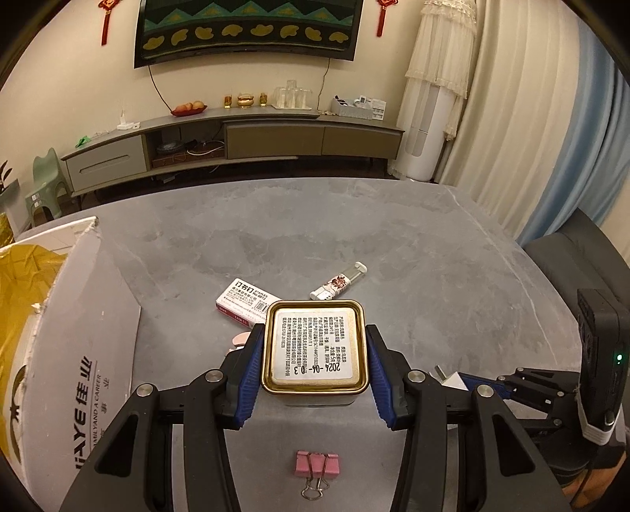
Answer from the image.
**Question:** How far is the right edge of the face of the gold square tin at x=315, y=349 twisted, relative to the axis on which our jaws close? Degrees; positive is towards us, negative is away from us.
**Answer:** 1

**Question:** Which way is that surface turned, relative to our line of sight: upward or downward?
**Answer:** Upward

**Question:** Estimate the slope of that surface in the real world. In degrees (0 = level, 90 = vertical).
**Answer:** 8°

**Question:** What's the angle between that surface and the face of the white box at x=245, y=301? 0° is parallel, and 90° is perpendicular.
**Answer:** 6°

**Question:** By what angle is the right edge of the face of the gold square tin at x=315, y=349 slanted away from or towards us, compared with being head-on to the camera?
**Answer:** 1° towards us

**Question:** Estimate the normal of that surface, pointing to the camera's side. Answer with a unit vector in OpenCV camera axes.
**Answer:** (-0.01, -0.71, -0.70)

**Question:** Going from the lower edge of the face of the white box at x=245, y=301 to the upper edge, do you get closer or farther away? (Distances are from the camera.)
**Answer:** Farther away

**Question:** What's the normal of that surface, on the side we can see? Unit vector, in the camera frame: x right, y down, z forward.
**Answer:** (0.10, -0.73, -0.68)

